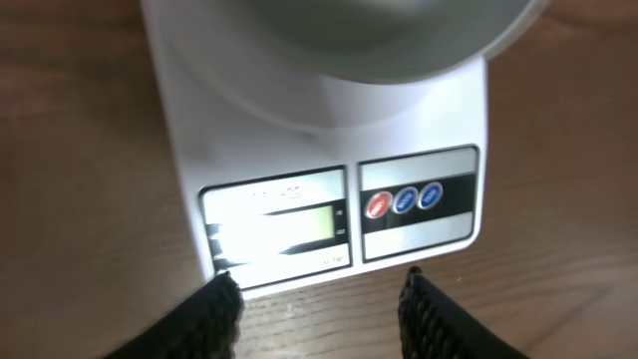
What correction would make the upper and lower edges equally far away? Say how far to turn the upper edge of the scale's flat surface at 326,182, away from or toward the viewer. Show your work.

Normal (right, down, forward): (0.24, 0.27, -0.93)
Result: turn it 17 degrees away from the viewer

